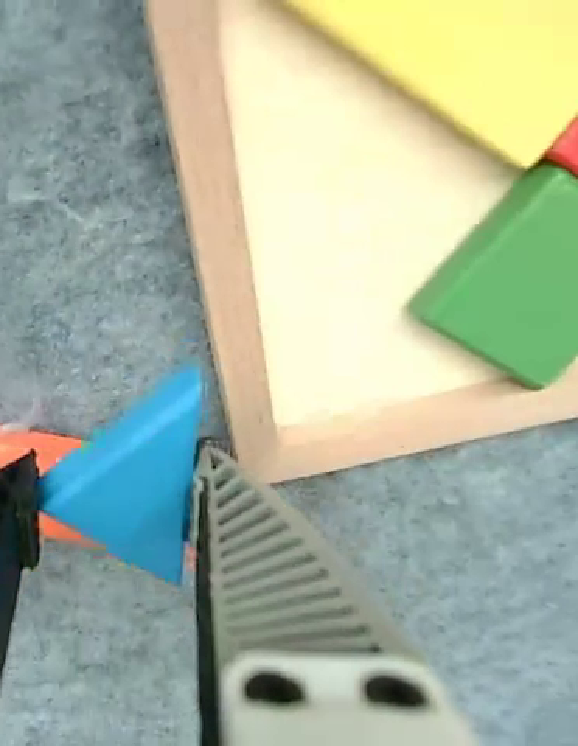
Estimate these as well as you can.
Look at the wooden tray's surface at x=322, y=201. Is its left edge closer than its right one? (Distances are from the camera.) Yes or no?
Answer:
yes
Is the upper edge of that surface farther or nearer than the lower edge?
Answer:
nearer
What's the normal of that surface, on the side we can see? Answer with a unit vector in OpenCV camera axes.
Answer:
[0.28, 0.53, -0.80]
